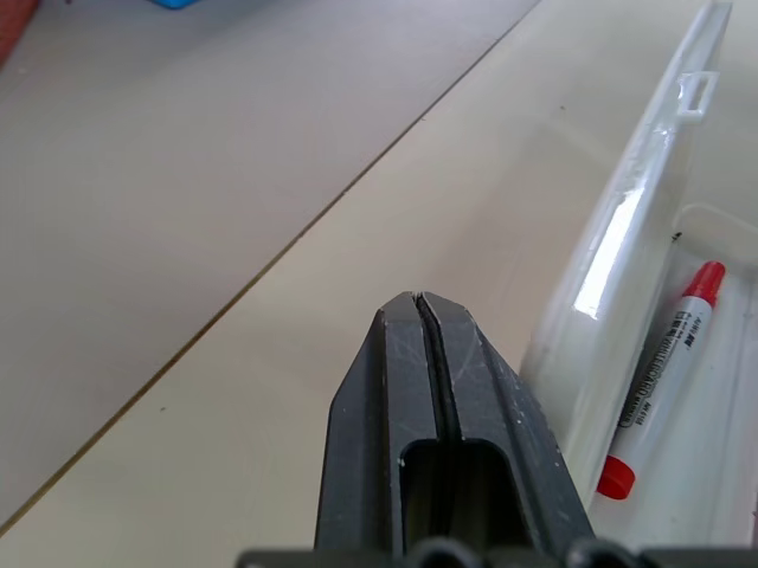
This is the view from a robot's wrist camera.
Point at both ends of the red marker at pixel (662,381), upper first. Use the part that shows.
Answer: (718,262) and (607,496)
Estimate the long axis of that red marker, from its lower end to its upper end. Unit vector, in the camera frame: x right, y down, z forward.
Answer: (0.63, -0.59, 0.50)
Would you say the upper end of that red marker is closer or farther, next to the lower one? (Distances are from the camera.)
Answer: Farther.
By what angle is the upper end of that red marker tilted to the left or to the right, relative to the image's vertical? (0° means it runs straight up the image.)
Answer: Right by 25 degrees.
